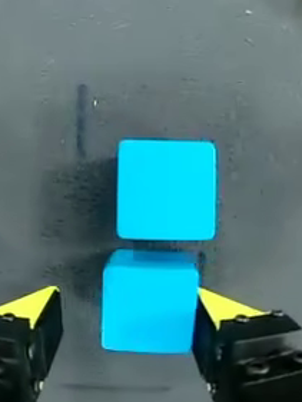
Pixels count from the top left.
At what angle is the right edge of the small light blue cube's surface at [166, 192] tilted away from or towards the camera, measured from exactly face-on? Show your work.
Normal (right, down, forward): x=0.01, y=0.02, z=-1.00
Result: away by 4 degrees

